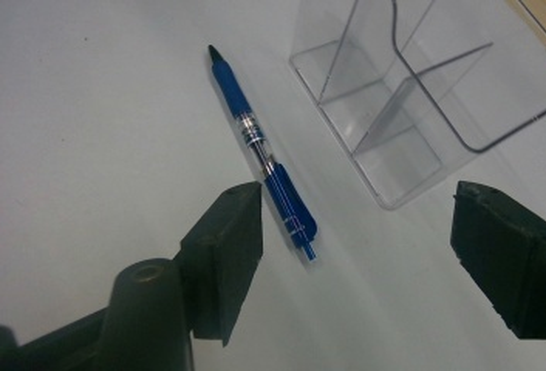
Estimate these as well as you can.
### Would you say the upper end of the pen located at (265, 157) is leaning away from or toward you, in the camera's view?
away from me

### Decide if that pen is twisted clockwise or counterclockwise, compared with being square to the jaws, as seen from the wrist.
counterclockwise

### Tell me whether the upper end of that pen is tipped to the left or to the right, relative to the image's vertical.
to the left

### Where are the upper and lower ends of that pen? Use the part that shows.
(208, 47) and (316, 257)

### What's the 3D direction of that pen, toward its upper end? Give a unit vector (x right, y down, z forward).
(-0.43, -0.86, 0.27)

